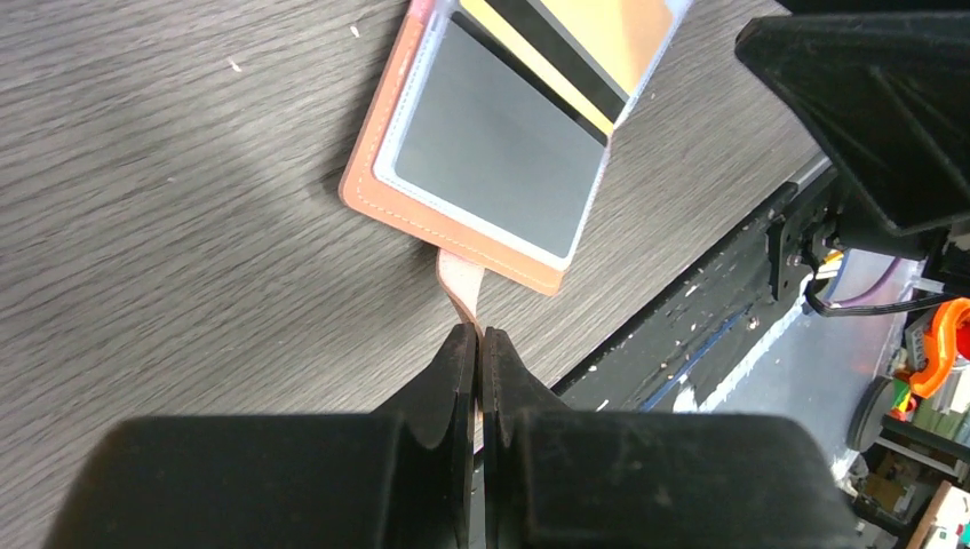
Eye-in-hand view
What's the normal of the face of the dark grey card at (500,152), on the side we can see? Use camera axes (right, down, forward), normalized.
[0.61, 0.26, -0.75]
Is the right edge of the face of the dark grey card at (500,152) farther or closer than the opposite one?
Farther.
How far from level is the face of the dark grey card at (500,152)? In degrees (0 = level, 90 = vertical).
1 deg.
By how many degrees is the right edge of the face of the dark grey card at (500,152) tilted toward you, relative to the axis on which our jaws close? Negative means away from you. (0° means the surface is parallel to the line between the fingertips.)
-37
